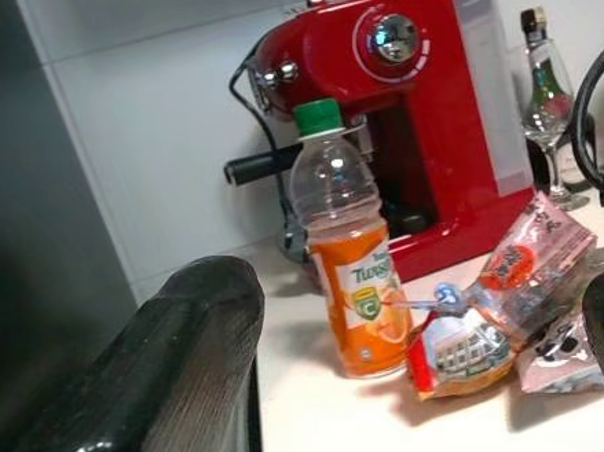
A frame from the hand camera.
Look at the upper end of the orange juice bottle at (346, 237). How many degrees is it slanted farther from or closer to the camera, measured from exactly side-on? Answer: 3° closer to the camera
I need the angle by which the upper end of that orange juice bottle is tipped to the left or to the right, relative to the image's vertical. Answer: 14° to the left
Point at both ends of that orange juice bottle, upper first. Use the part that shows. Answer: (311, 102) and (380, 373)
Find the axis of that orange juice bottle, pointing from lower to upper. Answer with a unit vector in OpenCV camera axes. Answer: [-0.25, -0.97, -0.02]
